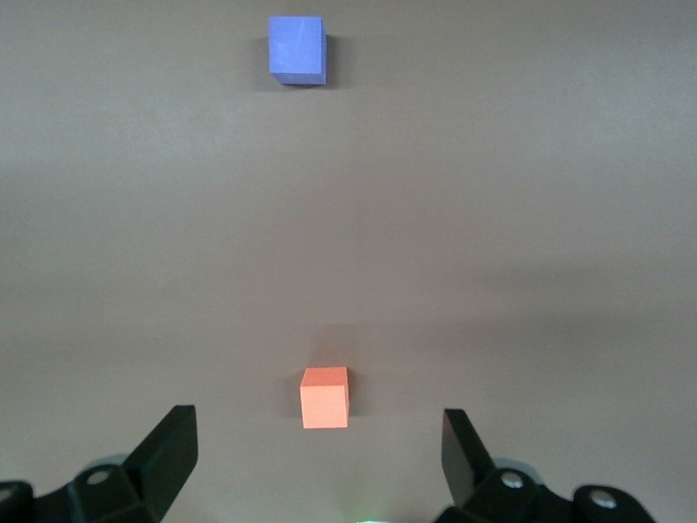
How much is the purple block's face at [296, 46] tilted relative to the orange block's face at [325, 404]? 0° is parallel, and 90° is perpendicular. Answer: 6 deg
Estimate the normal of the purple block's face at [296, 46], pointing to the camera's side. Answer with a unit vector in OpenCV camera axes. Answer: (-0.01, 0.28, -0.96)
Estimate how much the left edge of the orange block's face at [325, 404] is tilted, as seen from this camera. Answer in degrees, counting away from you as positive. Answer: 4
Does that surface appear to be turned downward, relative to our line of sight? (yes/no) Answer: yes
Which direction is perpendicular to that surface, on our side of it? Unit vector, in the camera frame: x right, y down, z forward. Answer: (-0.01, 0.17, -0.99)
